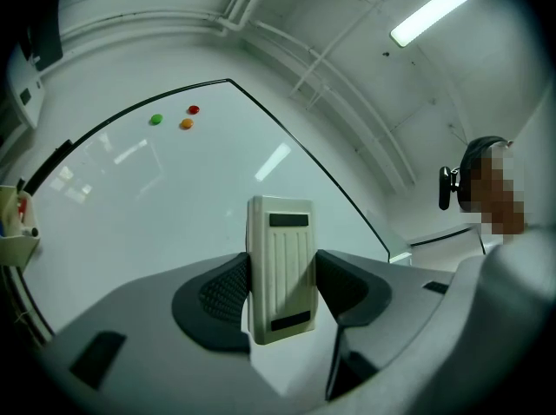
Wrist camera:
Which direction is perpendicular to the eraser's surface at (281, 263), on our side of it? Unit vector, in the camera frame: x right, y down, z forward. [0.31, -0.15, -0.94]
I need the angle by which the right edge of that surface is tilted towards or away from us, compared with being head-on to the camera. away by 20°
